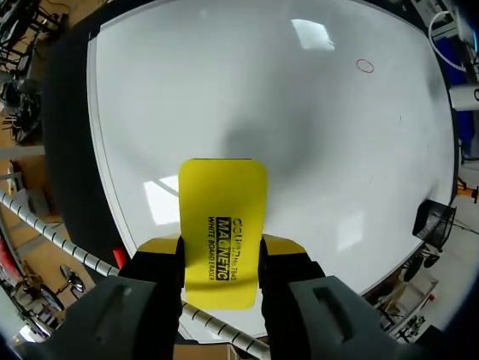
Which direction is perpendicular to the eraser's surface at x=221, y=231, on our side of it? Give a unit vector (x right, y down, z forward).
(0.10, 0.09, -0.99)
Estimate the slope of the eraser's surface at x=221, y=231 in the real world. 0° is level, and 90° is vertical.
6 deg
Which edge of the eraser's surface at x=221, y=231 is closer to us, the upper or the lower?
upper
